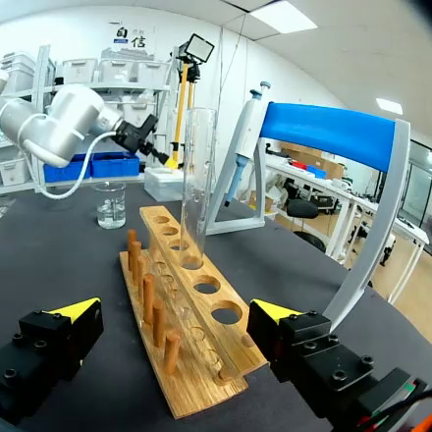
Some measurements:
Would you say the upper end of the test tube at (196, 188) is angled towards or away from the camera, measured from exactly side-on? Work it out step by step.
Ends: upper (201, 108); lower (189, 269)
Axis, lower to upper (right, down, forward): (0.12, -0.92, -0.38)
Result: Towards
